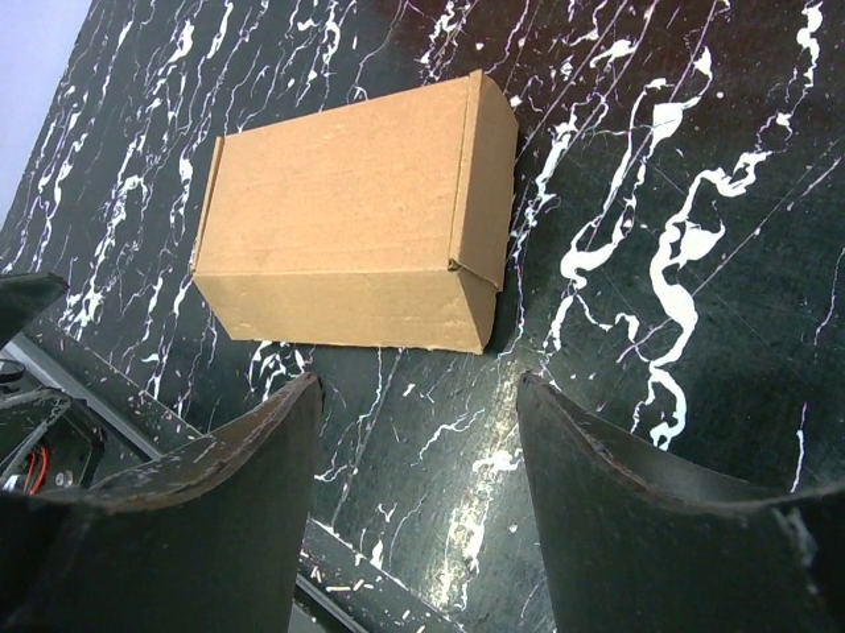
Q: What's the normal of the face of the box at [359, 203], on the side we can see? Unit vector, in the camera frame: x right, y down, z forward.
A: [-0.51, -0.20, -0.84]
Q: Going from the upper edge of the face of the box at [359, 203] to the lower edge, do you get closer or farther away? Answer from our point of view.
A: Closer
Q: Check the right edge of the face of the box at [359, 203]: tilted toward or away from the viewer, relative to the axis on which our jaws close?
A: Toward
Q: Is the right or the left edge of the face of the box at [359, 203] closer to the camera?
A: Right
